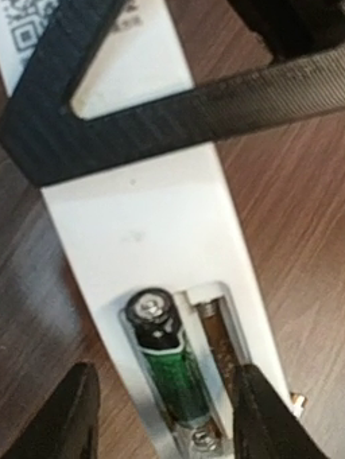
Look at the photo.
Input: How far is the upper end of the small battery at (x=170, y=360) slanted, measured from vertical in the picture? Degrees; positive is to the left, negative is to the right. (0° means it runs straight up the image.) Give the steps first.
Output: Ends: upper (x=143, y=290); lower (x=198, y=429)
Result: 22
